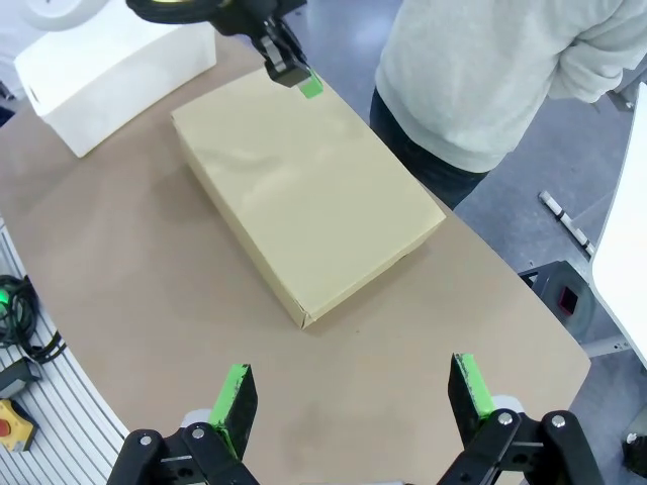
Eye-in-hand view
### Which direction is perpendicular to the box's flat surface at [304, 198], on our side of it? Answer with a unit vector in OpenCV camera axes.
(0.10, -0.34, -0.93)

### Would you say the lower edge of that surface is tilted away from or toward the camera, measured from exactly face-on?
Toward the camera

